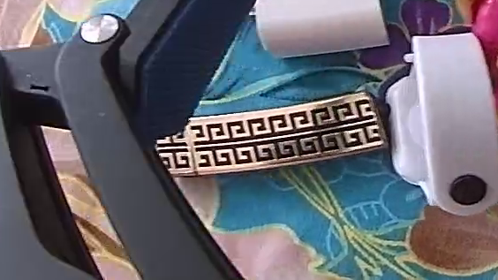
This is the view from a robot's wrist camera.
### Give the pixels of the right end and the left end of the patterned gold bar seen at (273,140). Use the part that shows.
(388,116) and (157,152)

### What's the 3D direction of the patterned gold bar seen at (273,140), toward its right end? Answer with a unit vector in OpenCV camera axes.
x=0.93, y=-0.21, z=-0.29

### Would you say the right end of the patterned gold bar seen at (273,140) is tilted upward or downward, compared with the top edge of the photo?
upward

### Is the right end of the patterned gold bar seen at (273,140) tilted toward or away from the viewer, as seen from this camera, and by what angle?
15 degrees toward the viewer

